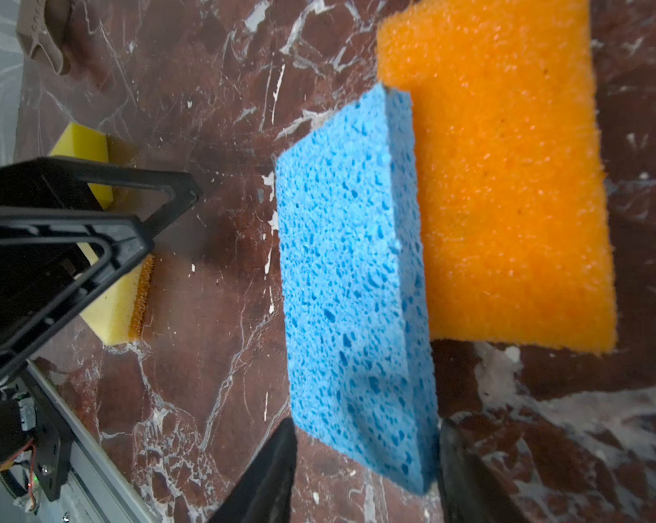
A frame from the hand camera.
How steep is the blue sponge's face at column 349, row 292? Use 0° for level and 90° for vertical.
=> 17°
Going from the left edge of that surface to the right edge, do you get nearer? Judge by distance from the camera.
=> yes
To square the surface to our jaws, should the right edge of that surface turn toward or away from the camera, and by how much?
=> turn it 47° away from the camera
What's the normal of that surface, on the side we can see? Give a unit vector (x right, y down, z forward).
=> (-0.79, 0.03, -0.61)
